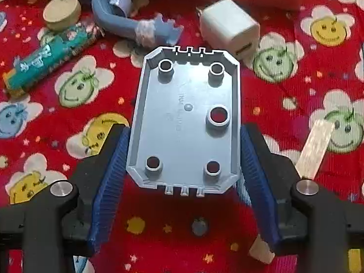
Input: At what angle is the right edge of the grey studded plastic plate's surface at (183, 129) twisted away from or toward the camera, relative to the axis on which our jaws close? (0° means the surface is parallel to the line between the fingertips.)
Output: Toward the camera by 1°
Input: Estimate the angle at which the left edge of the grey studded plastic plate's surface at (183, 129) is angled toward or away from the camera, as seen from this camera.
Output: Away from the camera by 1°
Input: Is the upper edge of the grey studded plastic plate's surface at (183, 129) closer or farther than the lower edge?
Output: Farther
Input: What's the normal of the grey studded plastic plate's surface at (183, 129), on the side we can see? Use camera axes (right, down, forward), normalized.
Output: [-0.02, -0.35, -0.94]
